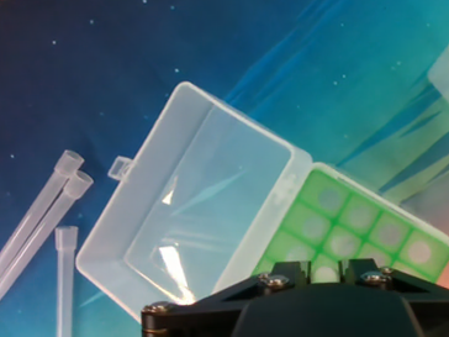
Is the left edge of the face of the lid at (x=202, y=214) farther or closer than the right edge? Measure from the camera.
Farther

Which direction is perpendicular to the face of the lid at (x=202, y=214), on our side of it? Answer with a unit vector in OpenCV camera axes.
x=-0.21, y=0.04, z=-0.98

